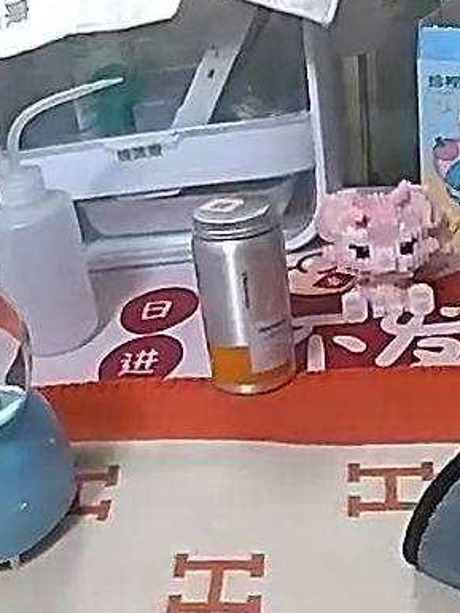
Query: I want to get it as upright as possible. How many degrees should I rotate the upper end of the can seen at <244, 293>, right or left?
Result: turn it 2 degrees left
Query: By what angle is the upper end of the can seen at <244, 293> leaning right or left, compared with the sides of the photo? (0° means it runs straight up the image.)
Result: 6 degrees left
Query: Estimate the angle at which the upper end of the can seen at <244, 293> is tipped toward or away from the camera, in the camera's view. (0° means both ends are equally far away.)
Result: 22 degrees toward
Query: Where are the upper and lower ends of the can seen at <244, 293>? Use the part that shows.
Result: <235, 192> and <255, 393>
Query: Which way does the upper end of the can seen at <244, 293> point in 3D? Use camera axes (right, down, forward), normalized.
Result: x=-0.11, y=-0.92, z=-0.38
